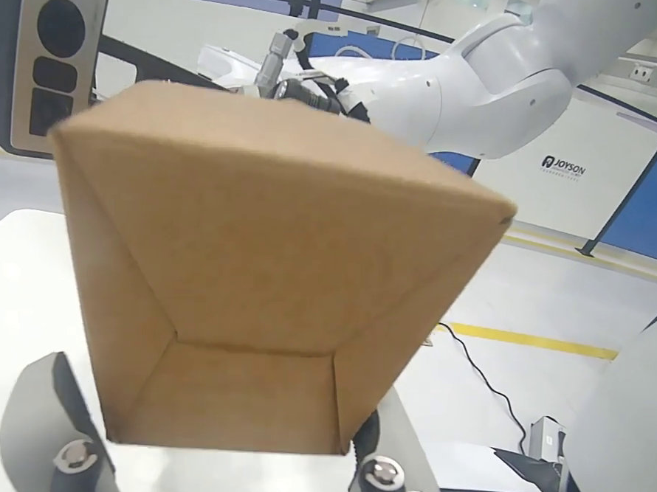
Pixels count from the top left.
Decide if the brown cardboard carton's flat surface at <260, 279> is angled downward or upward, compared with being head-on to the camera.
Downward.
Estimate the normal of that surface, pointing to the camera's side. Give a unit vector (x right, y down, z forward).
[0.23, 0.46, -0.86]
